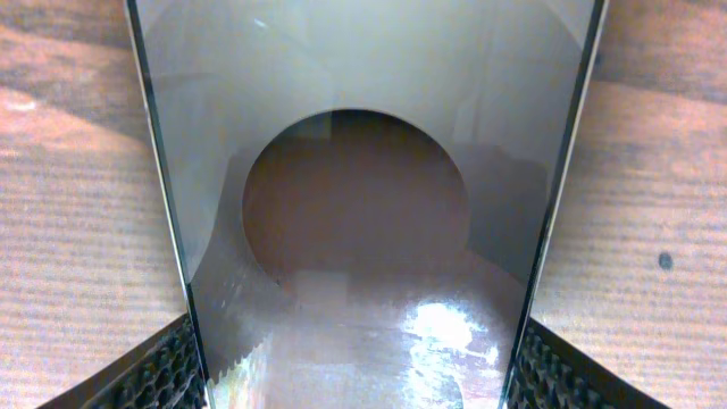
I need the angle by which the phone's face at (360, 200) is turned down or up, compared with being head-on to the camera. down by 20°
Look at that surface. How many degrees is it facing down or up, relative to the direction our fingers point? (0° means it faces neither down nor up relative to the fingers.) up by 6°
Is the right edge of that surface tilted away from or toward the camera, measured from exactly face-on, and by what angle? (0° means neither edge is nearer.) toward the camera by 1°
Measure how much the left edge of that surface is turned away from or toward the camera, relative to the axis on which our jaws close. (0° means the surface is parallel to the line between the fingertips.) 0°
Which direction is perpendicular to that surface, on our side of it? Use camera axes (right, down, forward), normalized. [-0.01, 0.35, -0.94]
